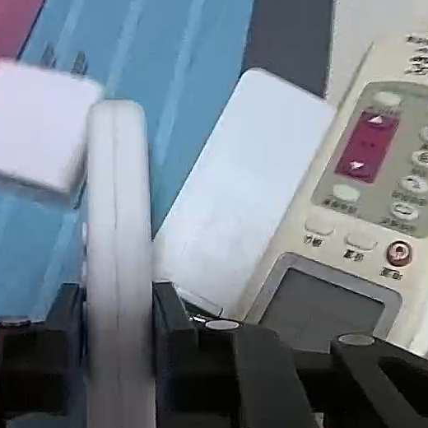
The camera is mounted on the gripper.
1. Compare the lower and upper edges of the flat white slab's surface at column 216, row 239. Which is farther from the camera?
Upper
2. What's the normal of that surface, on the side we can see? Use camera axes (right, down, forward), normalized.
[0.01, -0.27, -0.96]
